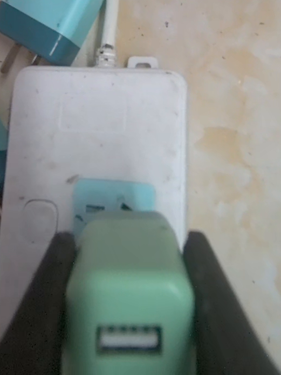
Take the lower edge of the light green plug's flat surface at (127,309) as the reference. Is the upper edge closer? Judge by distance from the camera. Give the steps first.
Normal (right, down, forward): (0.07, 0.34, -0.94)
Result: Yes
